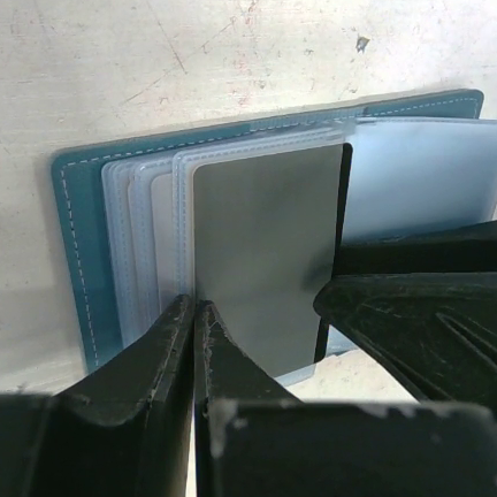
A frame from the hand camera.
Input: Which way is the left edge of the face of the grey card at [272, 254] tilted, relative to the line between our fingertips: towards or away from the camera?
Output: towards the camera
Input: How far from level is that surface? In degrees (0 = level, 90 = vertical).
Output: 2 degrees
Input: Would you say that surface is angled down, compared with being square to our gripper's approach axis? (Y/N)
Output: N
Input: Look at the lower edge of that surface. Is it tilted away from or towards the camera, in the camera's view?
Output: away from the camera
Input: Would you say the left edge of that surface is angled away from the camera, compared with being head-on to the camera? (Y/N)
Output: N
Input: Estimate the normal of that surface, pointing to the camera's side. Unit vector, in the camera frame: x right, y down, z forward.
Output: x=0.48, y=0.42, z=-0.77
